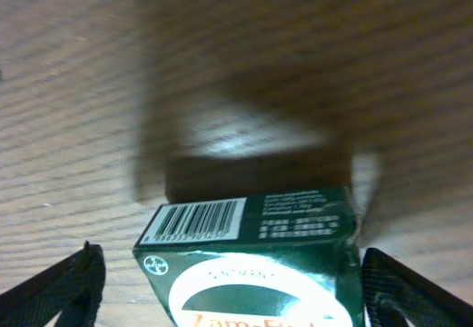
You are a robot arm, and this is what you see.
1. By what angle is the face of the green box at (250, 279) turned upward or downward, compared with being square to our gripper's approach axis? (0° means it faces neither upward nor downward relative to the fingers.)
0 degrees
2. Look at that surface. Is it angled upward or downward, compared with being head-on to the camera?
Down
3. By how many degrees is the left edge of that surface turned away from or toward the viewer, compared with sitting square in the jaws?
Away by 13 degrees
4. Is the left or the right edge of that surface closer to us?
Right
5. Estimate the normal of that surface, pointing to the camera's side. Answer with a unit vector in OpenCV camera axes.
(-0.21, 0.40, -0.89)
